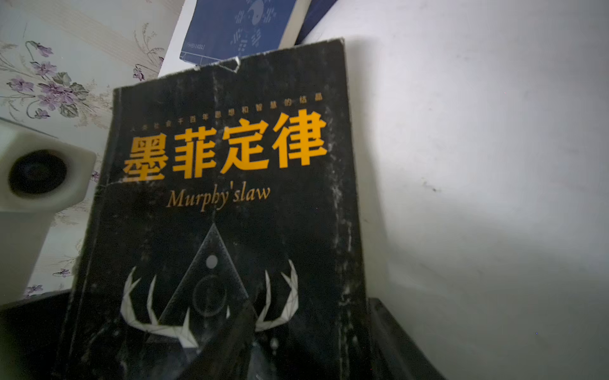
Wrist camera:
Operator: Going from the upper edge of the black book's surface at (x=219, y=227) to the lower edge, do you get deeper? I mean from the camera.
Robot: No.
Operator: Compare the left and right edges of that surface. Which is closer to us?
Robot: Right.
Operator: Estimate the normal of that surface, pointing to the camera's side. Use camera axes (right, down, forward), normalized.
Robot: [-0.26, -0.29, -0.92]
